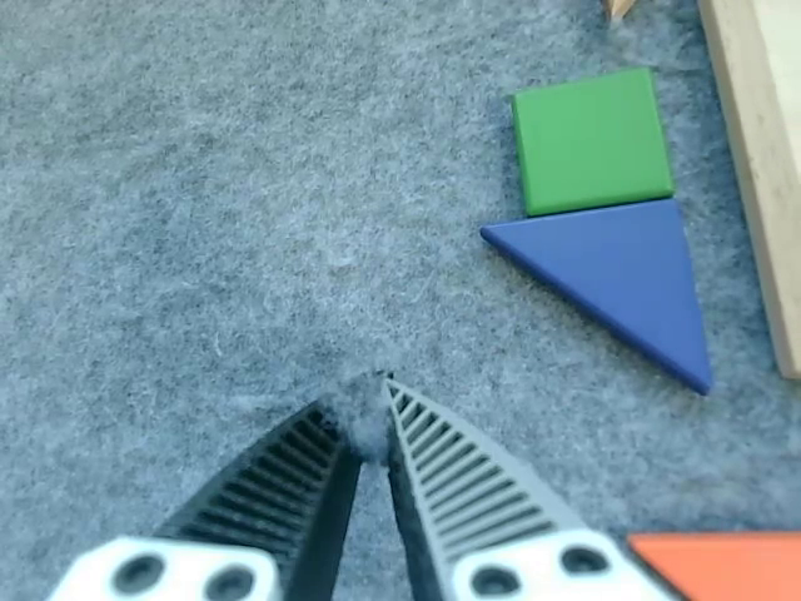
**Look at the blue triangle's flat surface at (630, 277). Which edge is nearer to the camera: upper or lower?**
Lower.

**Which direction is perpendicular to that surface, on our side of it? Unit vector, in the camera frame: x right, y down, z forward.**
x=-0.26, y=-0.19, z=-0.95

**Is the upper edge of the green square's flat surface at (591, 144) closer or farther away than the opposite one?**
Farther away.

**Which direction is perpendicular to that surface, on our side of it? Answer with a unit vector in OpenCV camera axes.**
x=-0.26, y=-0.19, z=-0.95

